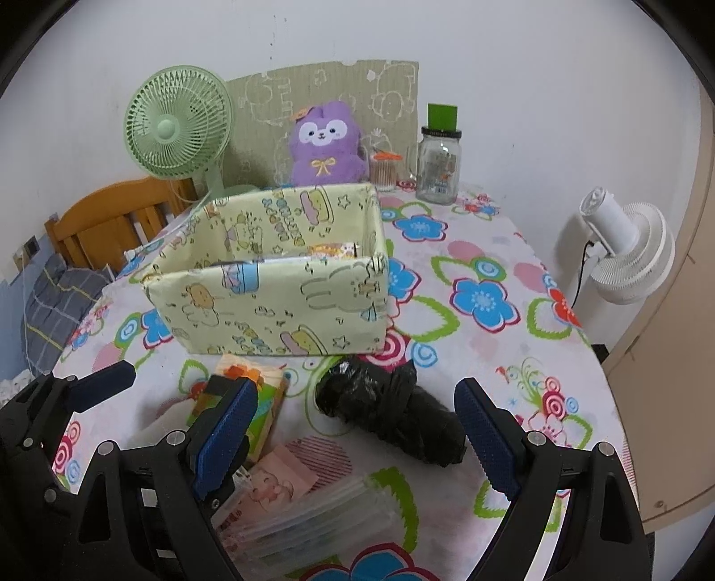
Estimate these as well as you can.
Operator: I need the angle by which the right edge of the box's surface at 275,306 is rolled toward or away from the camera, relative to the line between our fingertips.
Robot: Away by 1°.
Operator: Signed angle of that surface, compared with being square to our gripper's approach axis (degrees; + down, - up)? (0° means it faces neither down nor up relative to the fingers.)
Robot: 29
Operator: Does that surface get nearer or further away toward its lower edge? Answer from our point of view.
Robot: Further away.
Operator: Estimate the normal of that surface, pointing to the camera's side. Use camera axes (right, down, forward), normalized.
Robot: (0.02, 0.65, -0.76)
